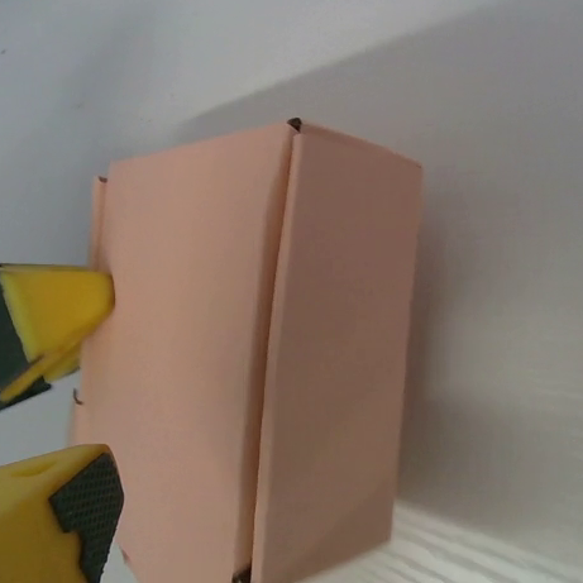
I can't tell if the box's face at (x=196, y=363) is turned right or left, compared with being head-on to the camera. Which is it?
left
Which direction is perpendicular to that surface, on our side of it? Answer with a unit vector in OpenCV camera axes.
x=-0.79, y=-0.05, z=-0.62
